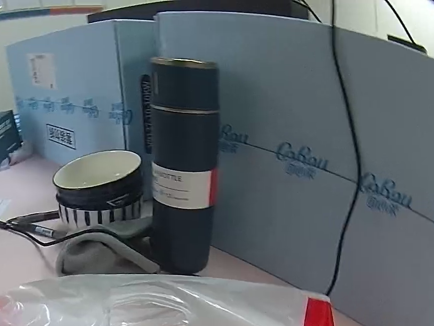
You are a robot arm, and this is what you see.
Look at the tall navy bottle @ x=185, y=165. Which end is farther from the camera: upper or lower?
The lower end.

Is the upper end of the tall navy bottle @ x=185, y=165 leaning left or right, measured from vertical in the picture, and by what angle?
1 deg right.

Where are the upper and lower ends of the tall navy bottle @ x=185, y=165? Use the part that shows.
x=184, y=58 and x=179, y=274

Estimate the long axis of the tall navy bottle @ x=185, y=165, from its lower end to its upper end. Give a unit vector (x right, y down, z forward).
x=0.09, y=-0.95, z=-0.29

